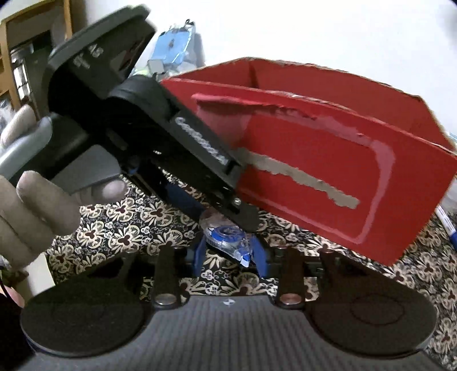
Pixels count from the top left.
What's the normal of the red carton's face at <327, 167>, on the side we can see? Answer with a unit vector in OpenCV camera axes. (-0.61, 0.57, -0.55)
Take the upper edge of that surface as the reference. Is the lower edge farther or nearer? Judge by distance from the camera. farther
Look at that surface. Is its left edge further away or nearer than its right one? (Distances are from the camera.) further away
